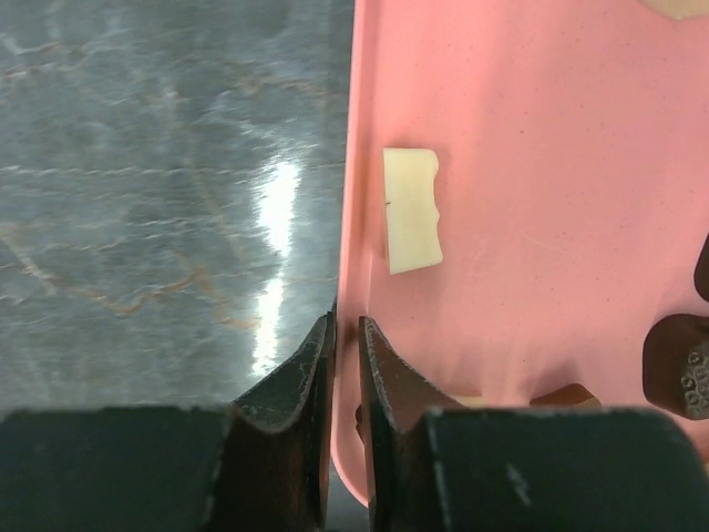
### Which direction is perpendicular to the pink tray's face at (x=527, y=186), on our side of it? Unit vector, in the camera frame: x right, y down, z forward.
x=-0.05, y=0.22, z=-0.98

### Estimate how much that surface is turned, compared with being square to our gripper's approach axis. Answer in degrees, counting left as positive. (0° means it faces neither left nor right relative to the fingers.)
4

